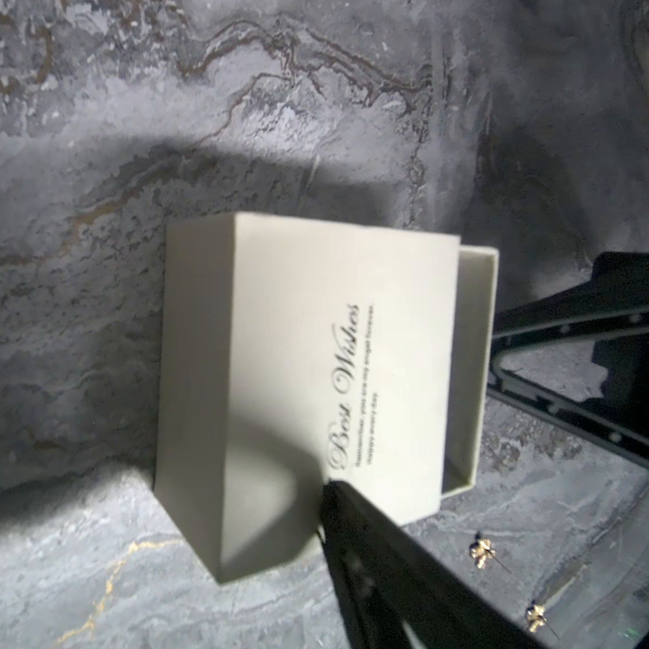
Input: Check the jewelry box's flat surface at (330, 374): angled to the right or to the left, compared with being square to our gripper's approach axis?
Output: to the right
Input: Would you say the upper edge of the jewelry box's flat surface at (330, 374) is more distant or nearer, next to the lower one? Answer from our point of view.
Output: nearer
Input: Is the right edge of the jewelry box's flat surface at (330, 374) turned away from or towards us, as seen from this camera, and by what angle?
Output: away from us by 49 degrees
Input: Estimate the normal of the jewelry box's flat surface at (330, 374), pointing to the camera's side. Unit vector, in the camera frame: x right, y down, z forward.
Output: (0.74, 0.11, -0.66)
